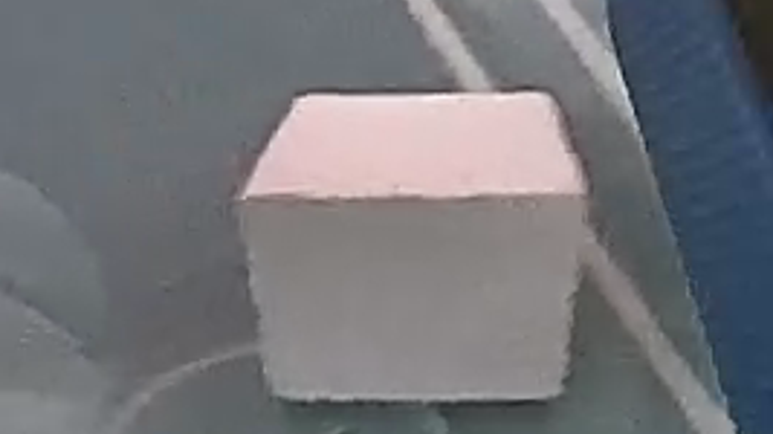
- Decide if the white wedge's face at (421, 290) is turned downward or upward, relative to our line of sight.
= down
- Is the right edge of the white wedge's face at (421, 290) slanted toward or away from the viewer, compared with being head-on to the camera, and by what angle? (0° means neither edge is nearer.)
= 7° toward
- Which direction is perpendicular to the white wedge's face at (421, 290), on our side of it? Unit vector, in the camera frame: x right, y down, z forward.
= (-0.08, 0.78, -0.62)
